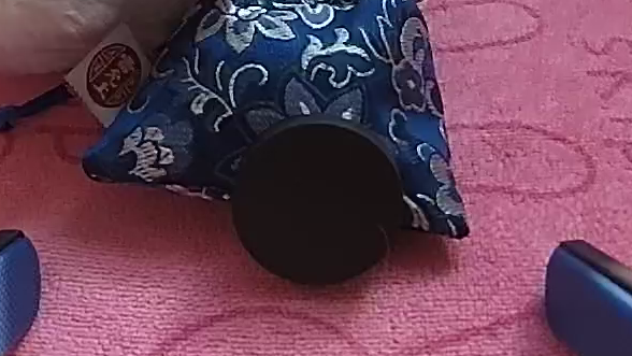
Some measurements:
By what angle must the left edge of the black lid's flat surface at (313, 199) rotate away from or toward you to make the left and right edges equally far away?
Turn it toward me by 1 degree

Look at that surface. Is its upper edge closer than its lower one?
Yes

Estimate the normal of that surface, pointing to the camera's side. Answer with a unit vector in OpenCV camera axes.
(-0.01, 0.37, -0.93)

